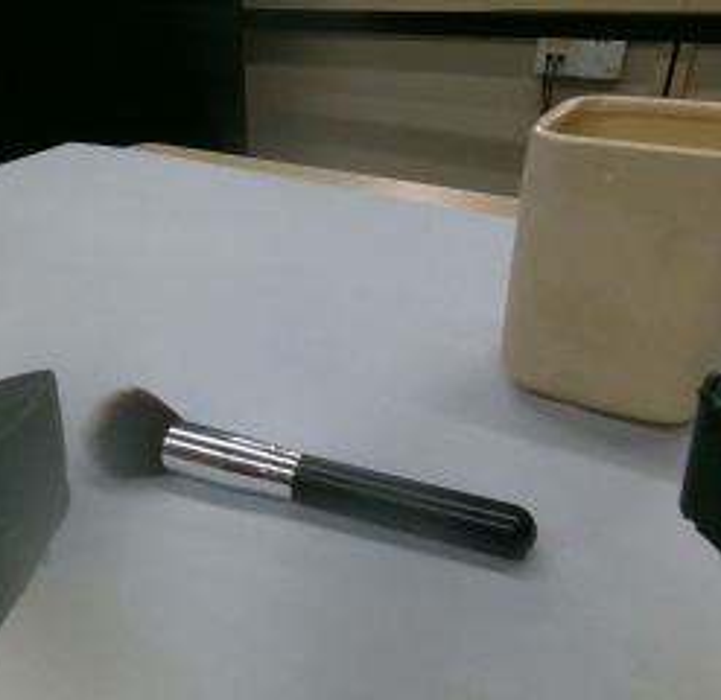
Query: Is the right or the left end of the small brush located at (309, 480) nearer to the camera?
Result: the right end
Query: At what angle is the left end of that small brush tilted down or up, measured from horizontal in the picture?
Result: 15° up
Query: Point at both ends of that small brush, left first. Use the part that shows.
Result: (92, 423) and (534, 538)
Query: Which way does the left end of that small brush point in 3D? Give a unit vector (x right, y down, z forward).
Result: x=-0.96, y=-0.19, z=0.21
